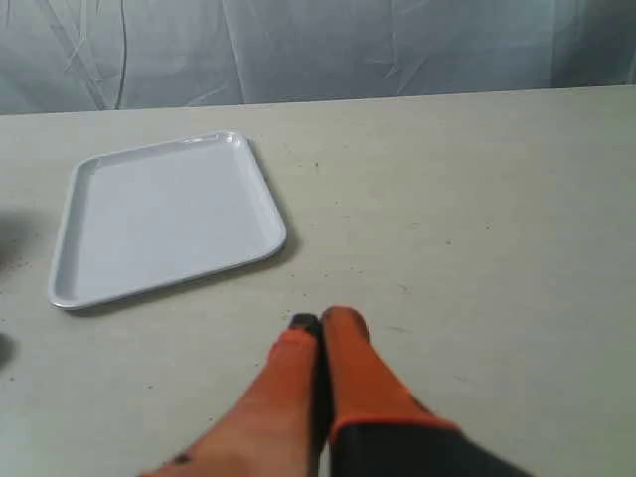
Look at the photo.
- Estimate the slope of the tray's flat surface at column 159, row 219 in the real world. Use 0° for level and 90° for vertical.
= 0 degrees
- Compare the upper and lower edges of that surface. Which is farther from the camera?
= Upper
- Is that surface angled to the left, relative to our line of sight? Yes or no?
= Yes
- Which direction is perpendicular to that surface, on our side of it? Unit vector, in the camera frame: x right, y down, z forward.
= [-0.08, -0.78, -0.62]
